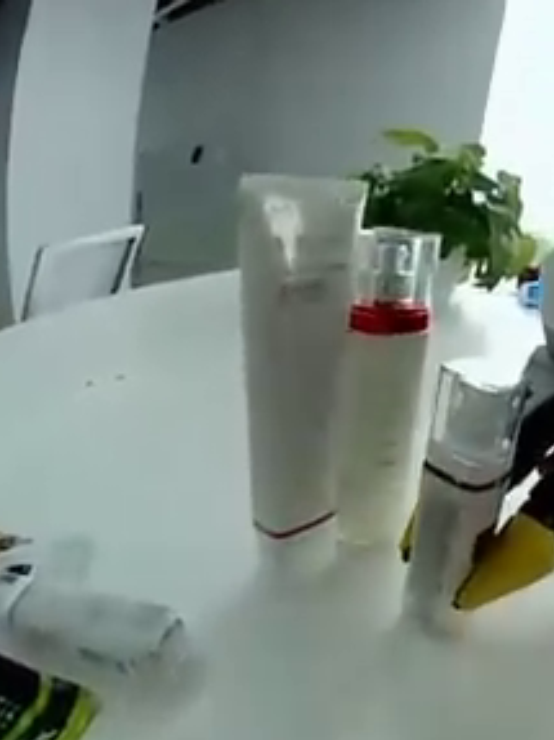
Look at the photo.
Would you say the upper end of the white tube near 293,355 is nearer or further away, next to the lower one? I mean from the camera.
nearer
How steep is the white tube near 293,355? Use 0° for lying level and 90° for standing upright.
86 deg
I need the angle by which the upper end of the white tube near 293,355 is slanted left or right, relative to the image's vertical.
right by 1 deg
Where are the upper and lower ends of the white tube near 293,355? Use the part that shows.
303,175 and 294,539
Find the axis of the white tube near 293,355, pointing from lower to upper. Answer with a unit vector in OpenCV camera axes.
(-0.02, -0.97, -0.25)
